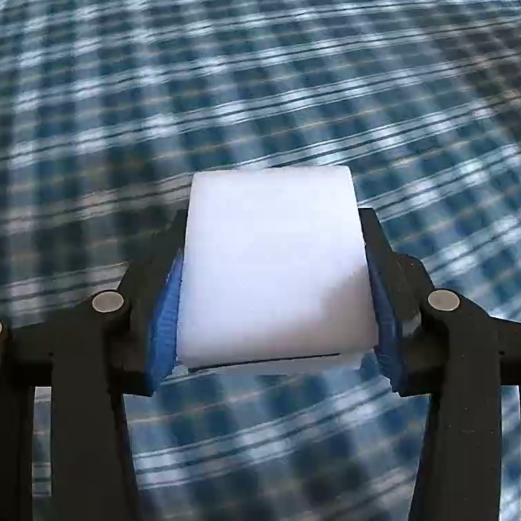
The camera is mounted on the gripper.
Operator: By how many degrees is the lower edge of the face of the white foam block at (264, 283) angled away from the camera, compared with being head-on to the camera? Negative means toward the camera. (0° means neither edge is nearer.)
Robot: -20
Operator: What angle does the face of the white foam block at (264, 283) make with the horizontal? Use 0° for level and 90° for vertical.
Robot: 9 deg
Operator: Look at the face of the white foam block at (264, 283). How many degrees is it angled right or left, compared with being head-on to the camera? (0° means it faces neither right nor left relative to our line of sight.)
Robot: Left by 4 deg
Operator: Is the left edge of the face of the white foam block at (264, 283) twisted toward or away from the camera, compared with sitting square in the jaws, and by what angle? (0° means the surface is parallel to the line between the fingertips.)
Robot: Away from the camera by 3 deg
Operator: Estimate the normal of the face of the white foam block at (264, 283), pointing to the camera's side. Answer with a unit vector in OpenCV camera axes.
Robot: x=-0.07, y=-0.40, z=-0.91
